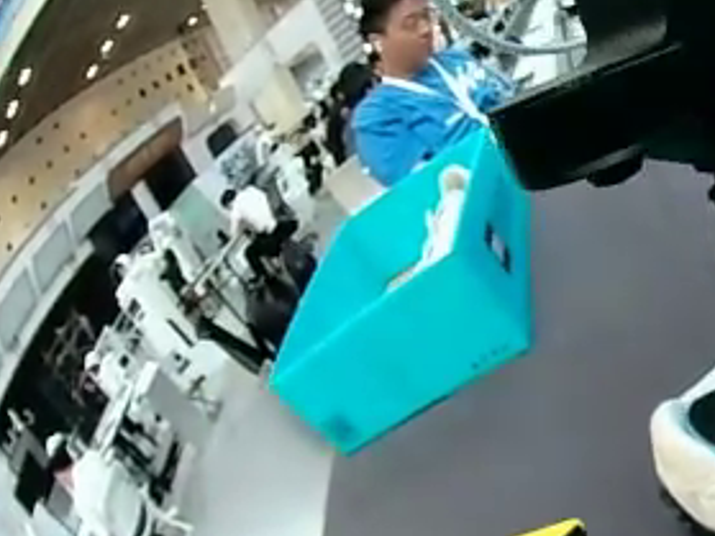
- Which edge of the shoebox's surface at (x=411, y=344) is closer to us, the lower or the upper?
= the upper edge
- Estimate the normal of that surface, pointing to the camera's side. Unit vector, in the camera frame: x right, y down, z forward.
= x=-0.21, y=0.54, z=-0.81
